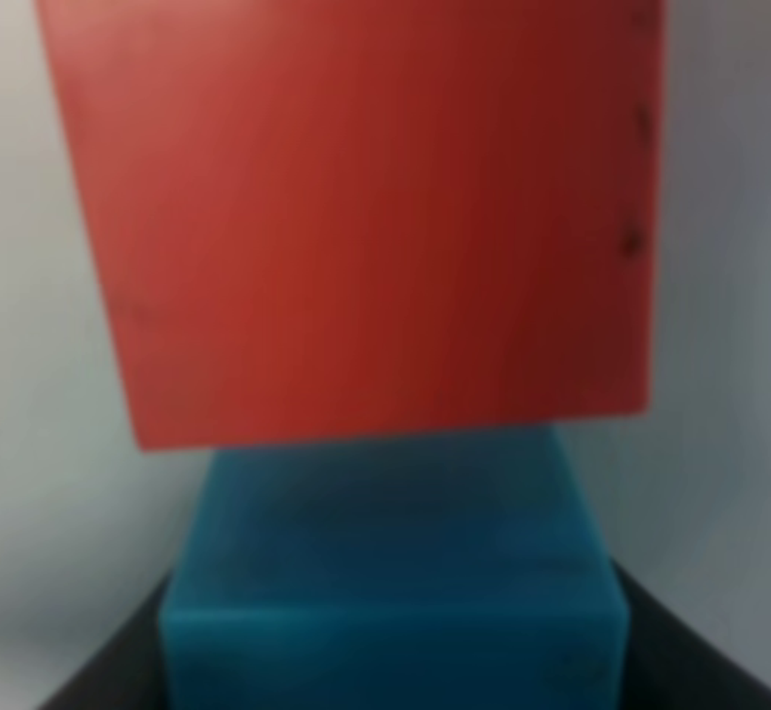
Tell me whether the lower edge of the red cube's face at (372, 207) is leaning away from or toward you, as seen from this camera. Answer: away
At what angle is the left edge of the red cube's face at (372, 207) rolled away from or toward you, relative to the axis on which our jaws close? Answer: away by 2 degrees
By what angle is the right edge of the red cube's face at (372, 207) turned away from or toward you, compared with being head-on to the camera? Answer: away by 1 degree
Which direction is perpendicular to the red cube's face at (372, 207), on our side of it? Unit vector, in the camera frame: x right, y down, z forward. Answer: x=0.03, y=0.37, z=-0.93
